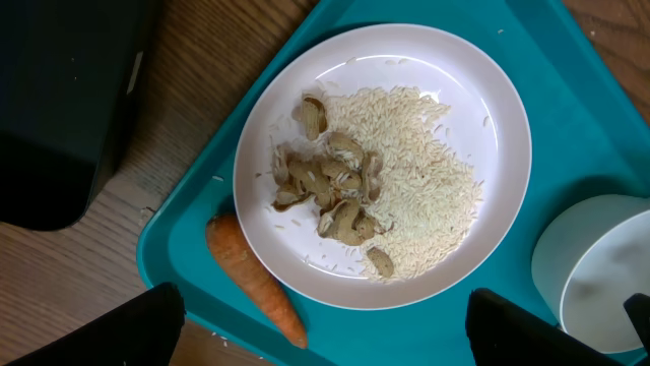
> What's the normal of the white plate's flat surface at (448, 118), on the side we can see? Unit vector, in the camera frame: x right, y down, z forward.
x=0.10, y=0.35, z=-0.93
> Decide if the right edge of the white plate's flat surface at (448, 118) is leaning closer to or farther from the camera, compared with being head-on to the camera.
Farther
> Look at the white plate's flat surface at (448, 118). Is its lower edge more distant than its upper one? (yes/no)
Yes
